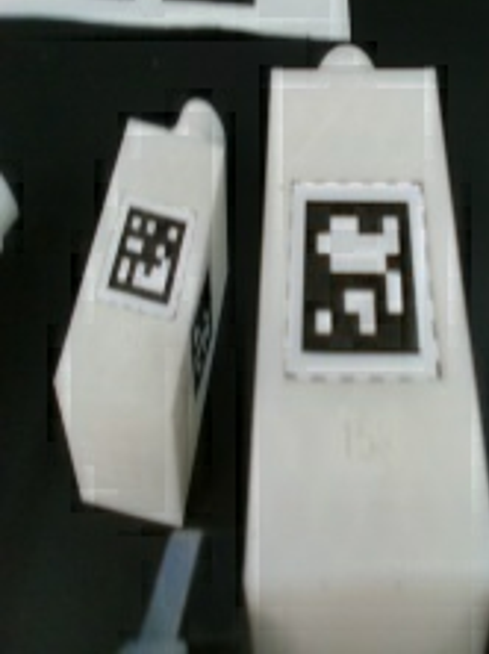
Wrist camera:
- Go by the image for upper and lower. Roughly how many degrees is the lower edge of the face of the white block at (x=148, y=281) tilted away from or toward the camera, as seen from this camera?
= toward the camera by 36°
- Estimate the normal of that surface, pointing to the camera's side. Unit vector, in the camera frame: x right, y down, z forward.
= x=-0.05, y=-0.53, z=-0.85
